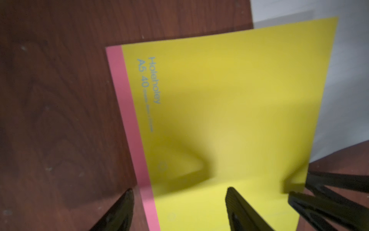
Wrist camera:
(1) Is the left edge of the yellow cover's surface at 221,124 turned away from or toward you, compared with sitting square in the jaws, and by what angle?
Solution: Toward me by 5 degrees.
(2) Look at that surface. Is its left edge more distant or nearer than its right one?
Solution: Nearer.
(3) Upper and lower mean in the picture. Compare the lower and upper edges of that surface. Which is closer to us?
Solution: The upper edge.
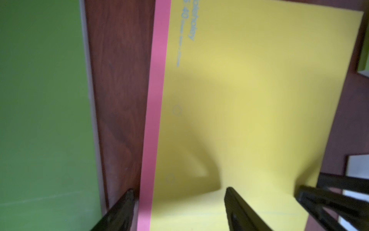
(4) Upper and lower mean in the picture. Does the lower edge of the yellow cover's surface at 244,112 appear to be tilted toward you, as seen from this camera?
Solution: No.
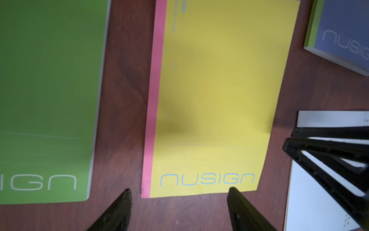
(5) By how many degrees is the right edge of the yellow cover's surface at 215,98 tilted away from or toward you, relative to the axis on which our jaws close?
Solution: Away from me by 13 degrees.
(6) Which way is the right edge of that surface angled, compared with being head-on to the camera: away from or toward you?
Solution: Away from me.
